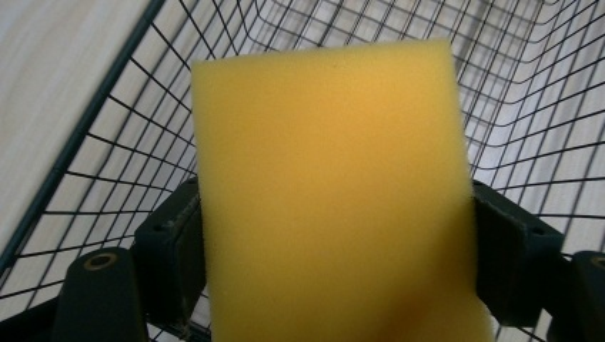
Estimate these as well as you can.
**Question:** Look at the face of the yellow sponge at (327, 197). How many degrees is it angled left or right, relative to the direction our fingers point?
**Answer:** right by 2 degrees

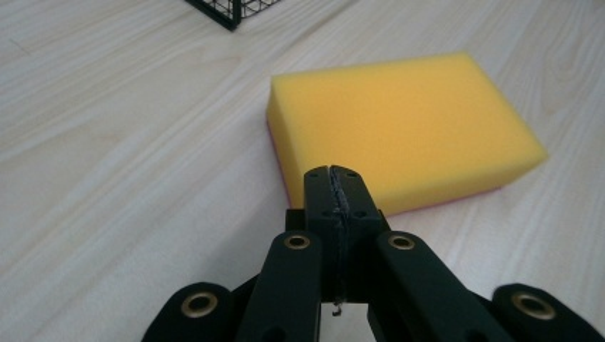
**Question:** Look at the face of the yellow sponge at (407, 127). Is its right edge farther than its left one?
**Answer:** yes

